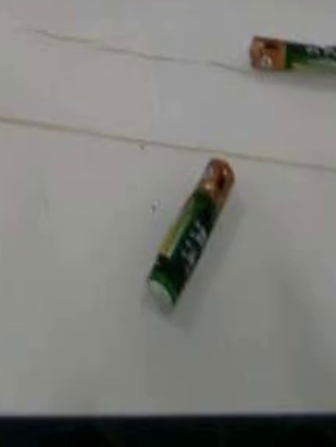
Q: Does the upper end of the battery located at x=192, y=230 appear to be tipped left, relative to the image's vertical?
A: no
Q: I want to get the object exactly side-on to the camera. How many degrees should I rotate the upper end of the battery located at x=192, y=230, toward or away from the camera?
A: turn it 31 deg toward the camera
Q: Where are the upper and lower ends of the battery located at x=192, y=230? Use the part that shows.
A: x=227, y=164 and x=156, y=296
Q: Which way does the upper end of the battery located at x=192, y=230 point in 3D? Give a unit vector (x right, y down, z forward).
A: x=0.53, y=-0.69, z=0.50
